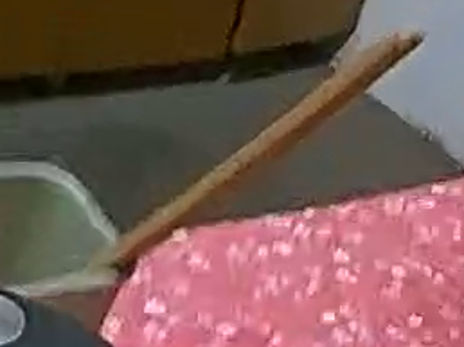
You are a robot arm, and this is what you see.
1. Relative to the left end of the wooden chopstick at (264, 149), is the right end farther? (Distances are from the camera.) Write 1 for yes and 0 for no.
0
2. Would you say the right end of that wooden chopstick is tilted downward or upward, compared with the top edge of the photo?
Up.
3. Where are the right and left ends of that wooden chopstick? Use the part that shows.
(414, 28) and (107, 260)
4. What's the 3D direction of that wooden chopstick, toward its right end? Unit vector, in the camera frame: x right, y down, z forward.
[0.73, -0.52, -0.45]
